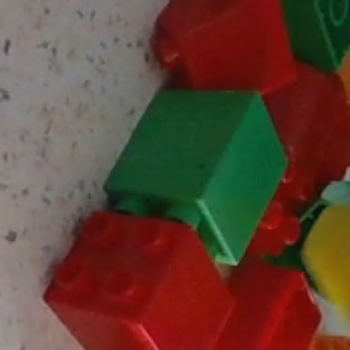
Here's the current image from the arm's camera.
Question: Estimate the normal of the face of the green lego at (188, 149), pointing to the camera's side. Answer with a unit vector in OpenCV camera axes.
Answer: [-0.33, -0.62, -0.71]

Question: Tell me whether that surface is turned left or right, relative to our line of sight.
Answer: left

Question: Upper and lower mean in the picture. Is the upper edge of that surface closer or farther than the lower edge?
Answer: farther

